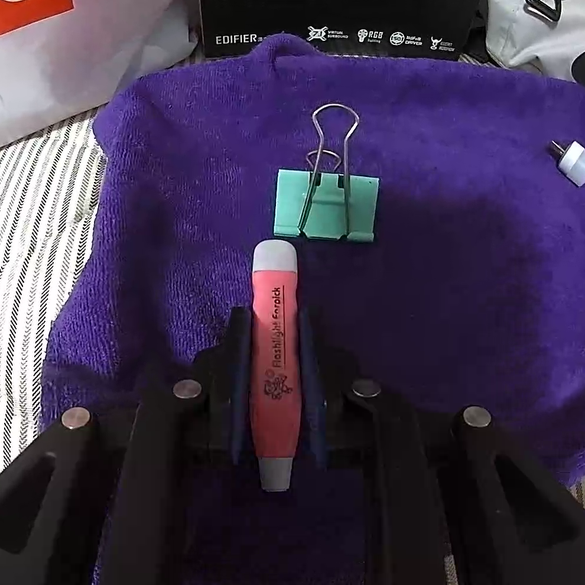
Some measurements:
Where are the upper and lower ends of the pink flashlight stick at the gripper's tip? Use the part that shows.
column 271, row 240 and column 278, row 491

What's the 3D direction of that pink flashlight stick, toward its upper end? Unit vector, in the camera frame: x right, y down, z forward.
[-0.05, -0.93, 0.37]

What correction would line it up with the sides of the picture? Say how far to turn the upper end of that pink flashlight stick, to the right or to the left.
turn it right by 2°

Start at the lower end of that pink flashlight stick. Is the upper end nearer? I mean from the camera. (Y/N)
N

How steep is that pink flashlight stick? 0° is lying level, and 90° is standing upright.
1°

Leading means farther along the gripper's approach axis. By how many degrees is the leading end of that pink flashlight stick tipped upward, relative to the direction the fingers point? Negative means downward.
42

